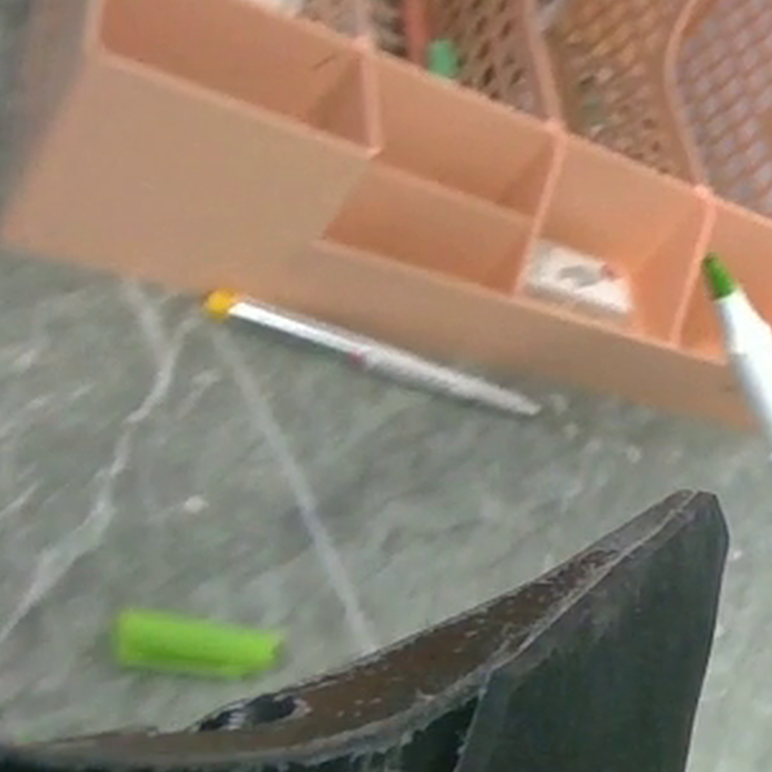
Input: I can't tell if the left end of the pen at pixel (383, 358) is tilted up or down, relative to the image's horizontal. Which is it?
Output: Up.
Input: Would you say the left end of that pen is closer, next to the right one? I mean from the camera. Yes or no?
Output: Yes.
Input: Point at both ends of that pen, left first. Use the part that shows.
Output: (209, 296) and (537, 414)
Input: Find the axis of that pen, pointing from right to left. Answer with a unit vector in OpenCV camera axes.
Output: [-0.90, -0.35, -0.26]
